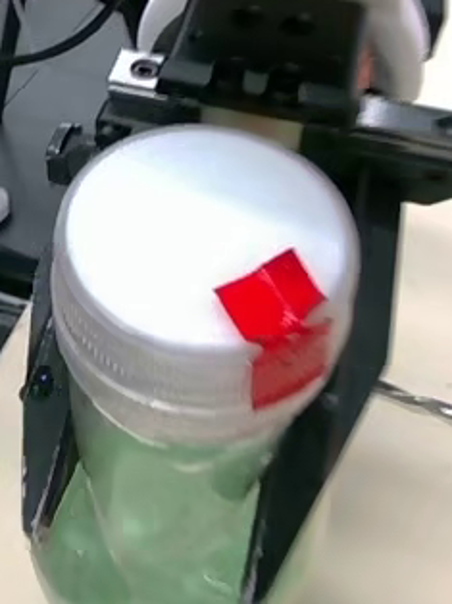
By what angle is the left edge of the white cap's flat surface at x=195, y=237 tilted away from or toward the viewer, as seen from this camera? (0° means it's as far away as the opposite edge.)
toward the viewer by 2 degrees
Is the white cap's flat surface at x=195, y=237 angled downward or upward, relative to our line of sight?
upward
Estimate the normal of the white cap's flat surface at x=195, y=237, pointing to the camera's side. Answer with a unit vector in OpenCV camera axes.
[0.06, -0.54, -0.84]
